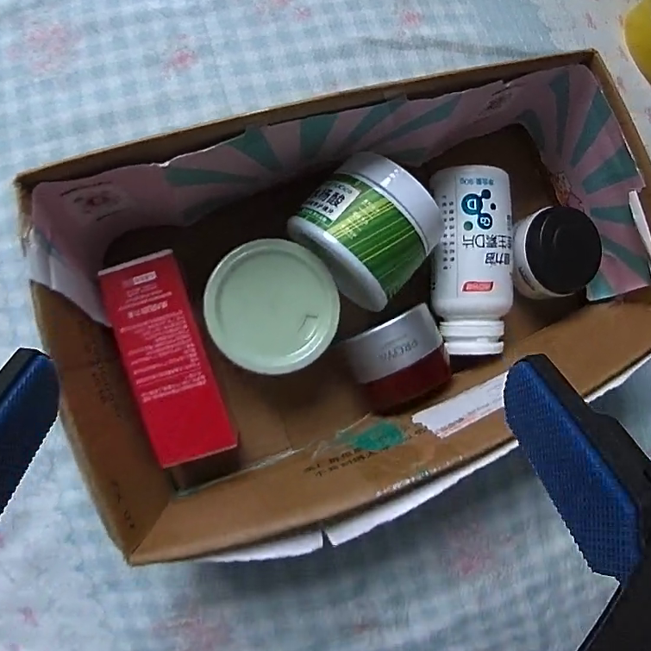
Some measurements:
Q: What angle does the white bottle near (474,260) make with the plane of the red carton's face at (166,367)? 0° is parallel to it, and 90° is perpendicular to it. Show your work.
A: Ends: upper (474,164); lower (470,355)
Axis, lower to upper (right, down, forward): (0.04, -0.99, -0.10)
Other normal: (0.16, -0.03, -0.99)
Result: 8°
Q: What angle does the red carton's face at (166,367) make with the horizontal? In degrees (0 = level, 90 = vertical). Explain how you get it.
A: Normal (right, down, forward): (0.16, -0.03, -0.99)
Up: (0.17, -0.01, -0.99)
Result: 1°
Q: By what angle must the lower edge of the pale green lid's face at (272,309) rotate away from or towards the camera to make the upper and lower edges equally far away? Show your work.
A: Normal (right, down, forward): (0.23, -0.04, -0.97)
Result: turn it away from the camera by 4°
